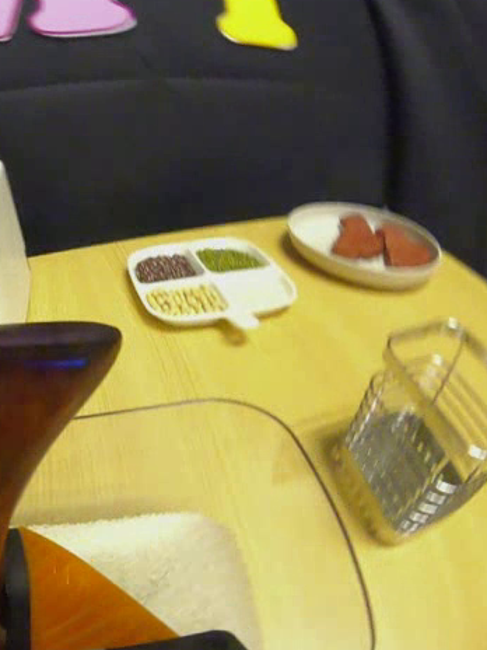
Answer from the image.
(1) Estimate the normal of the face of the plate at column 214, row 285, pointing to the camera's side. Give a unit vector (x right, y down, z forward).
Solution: [0.12, -0.77, -0.63]
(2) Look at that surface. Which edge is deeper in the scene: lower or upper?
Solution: Upper
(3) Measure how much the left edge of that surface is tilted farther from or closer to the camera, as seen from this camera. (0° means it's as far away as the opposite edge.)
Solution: Closer by 6°
